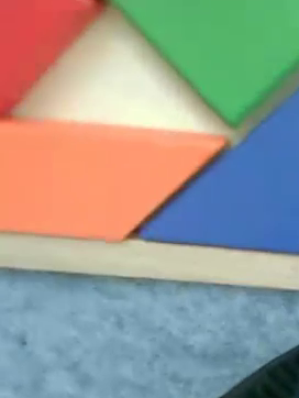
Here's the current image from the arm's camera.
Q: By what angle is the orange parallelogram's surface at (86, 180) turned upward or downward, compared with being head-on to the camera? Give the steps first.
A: Normal (right, down, forward): [-0.41, 0.28, -0.87]
Result: 17 degrees downward.
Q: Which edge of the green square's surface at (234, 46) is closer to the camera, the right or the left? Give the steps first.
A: Normal (right, down, forward): [-0.37, 0.33, -0.87]
Result: The right edge.
